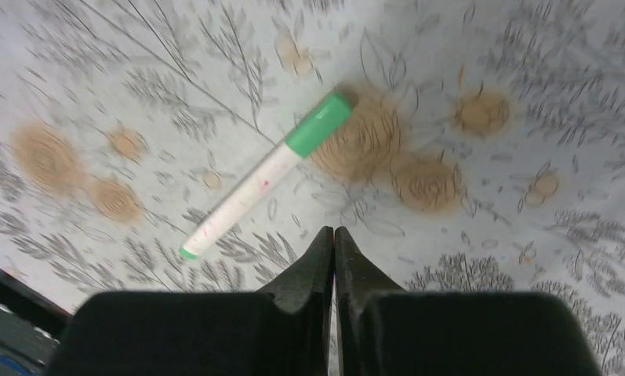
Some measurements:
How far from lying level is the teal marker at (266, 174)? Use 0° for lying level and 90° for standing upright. 0 degrees.
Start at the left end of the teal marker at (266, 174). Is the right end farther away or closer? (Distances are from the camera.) Closer.
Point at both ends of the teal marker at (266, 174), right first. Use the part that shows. (345, 98) and (184, 256)
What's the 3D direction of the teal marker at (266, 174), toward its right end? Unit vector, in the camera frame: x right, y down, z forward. (0.67, -0.60, -0.43)
